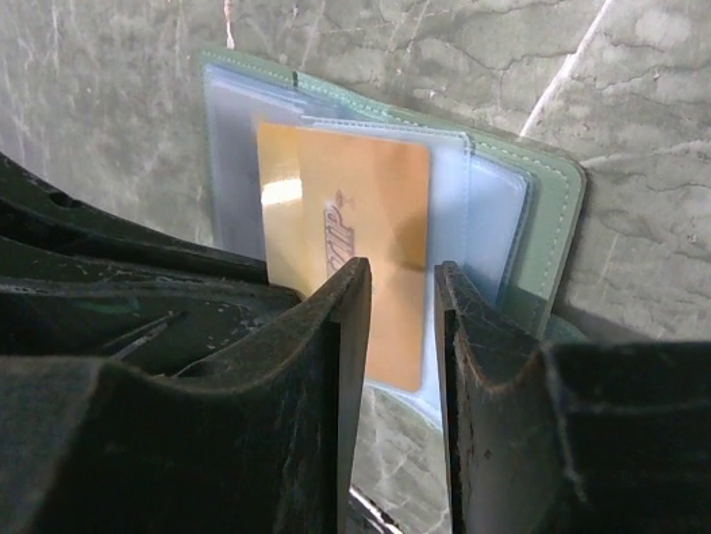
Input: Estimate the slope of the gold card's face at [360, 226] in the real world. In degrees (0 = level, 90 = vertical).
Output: 10°.
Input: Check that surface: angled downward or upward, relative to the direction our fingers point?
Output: Up.
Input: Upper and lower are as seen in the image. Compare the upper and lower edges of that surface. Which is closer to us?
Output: Upper.
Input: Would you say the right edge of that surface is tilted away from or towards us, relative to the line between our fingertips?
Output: Towards.
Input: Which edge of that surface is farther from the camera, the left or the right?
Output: Left.
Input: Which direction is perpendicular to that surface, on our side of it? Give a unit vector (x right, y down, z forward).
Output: (-0.59, 0.41, -0.69)
